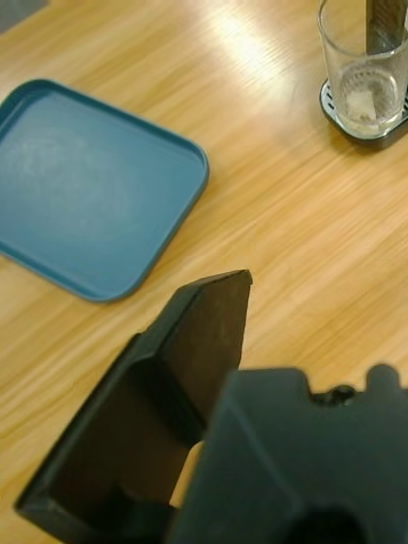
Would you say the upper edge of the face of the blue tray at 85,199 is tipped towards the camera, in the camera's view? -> no
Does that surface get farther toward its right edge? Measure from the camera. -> no
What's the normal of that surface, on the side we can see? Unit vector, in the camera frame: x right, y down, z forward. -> [-0.40, -0.28, -0.87]
